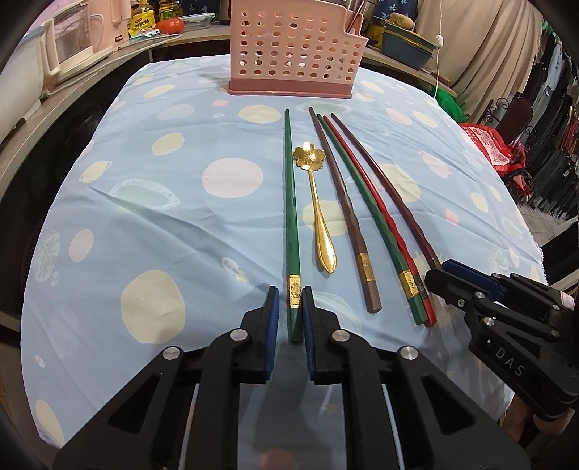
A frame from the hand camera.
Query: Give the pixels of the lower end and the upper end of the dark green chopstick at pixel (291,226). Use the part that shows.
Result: (295,344) and (286,109)
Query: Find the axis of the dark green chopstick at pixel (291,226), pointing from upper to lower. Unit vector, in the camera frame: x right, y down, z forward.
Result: x=0.03, y=0.85, z=-0.52
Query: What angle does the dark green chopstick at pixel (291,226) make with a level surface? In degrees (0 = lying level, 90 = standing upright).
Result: 1°
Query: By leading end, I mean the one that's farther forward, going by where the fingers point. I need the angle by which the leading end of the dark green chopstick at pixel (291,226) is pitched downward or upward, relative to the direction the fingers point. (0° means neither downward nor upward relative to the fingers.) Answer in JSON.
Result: {"direction": "up", "degrees": 43}
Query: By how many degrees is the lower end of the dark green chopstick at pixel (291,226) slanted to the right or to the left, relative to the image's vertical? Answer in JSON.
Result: {"direction": "right", "degrees": 2}
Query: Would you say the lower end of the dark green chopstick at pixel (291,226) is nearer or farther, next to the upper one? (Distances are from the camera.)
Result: nearer
